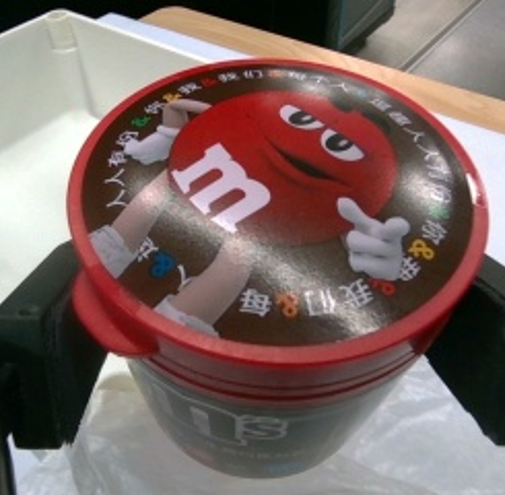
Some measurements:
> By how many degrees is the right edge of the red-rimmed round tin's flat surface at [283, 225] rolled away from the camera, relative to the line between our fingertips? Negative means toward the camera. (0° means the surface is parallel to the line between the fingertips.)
-1
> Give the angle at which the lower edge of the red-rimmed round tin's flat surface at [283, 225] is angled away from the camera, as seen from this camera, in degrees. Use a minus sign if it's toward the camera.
-37
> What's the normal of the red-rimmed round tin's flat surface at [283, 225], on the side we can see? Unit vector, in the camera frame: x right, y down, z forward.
x=0.03, y=-0.56, z=-0.83
